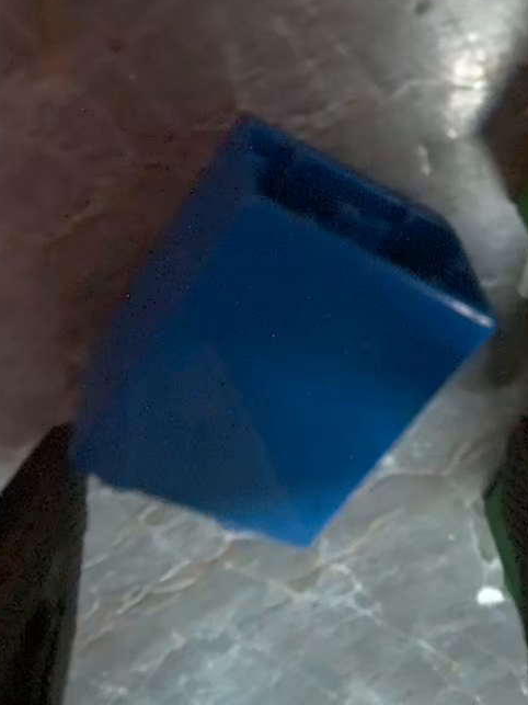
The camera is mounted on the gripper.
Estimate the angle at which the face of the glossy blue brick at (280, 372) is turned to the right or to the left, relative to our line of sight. right by 7 deg
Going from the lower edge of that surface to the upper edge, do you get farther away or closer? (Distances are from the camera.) closer
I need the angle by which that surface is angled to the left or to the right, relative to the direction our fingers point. right by 5 deg
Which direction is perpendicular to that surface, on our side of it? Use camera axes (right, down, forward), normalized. x=0.07, y=0.70, z=-0.71
